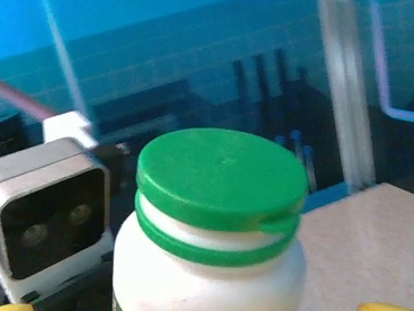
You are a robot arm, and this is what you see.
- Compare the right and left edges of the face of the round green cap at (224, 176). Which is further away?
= Right
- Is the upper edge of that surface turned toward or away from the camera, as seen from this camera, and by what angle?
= 56 degrees away
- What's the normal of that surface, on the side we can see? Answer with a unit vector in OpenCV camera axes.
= [0.12, -0.84, -0.53]
